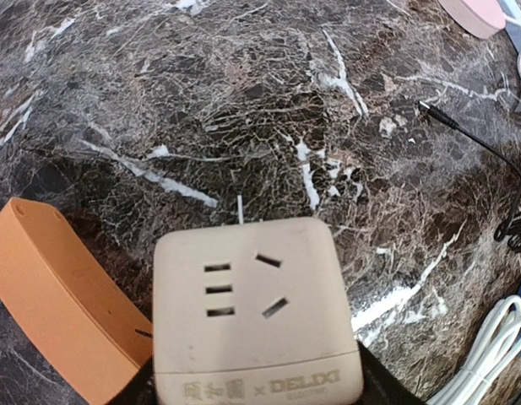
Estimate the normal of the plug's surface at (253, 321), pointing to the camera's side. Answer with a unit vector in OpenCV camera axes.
[0.00, -0.54, -0.84]
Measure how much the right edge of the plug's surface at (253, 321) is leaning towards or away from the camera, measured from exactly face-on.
1 degree towards
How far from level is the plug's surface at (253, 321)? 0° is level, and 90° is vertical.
28 degrees
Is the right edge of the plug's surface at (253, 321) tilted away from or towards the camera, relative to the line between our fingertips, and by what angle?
2 degrees away
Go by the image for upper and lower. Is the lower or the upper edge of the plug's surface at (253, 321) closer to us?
lower
